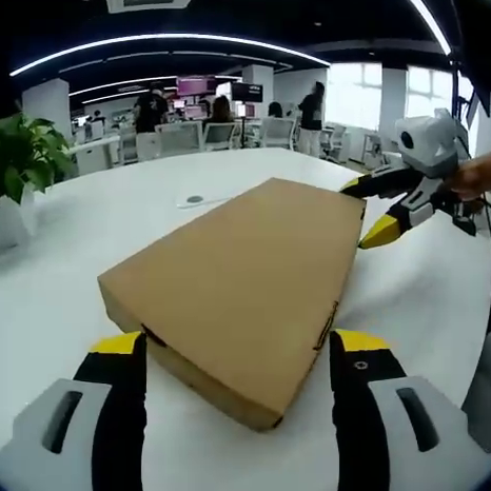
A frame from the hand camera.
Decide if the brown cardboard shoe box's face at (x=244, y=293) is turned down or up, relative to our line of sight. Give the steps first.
Normal (right, down, forward): x=0.04, y=-0.81, z=-0.58
Result: Up.

